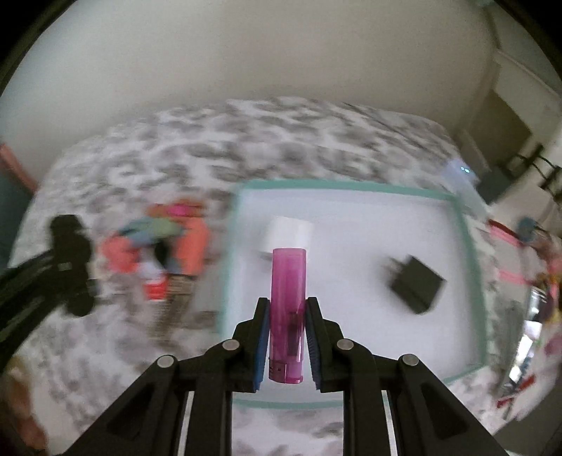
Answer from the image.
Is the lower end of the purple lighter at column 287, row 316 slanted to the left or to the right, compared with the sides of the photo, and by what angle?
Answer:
Left by 2 degrees.
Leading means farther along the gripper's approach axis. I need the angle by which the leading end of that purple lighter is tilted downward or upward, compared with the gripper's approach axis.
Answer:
Up by 61 degrees.
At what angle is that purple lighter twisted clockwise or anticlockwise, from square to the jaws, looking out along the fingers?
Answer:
Clockwise by 2 degrees.
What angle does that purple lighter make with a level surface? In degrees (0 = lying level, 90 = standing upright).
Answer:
9 degrees.
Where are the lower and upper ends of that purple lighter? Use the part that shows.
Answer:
column 284, row 383 and column 290, row 248
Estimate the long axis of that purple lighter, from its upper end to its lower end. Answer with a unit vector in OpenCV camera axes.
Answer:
x=-0.04, y=0.94, z=-0.32
